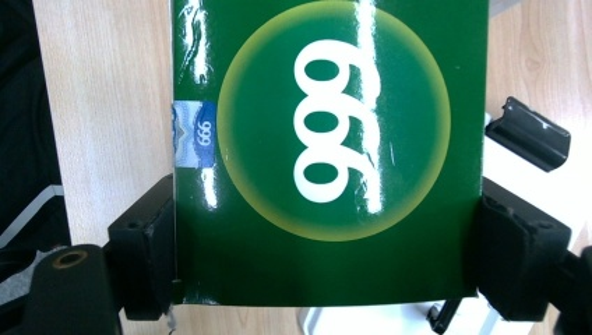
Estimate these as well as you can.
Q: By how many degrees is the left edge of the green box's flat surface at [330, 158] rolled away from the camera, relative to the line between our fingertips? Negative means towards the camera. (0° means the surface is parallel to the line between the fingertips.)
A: -1
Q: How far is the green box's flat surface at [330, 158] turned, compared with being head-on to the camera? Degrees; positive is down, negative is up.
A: 3
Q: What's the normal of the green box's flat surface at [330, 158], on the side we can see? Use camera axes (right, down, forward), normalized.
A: x=0.03, y=0.09, z=-1.00
